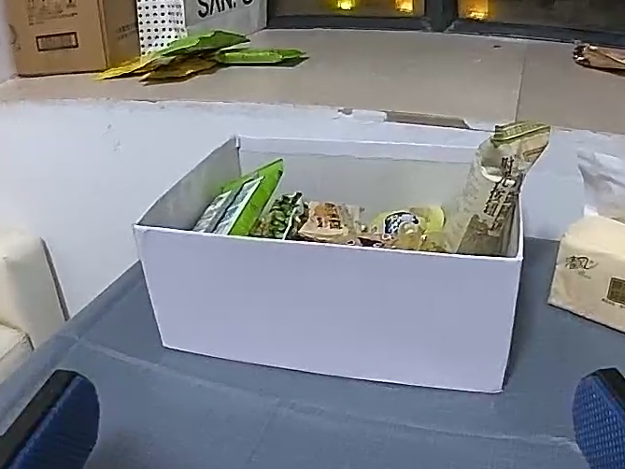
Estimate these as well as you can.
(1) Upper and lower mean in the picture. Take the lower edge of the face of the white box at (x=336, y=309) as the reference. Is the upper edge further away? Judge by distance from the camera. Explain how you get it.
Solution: Normal (right, down, forward): [-0.27, 0.49, -0.83]
Result: No.
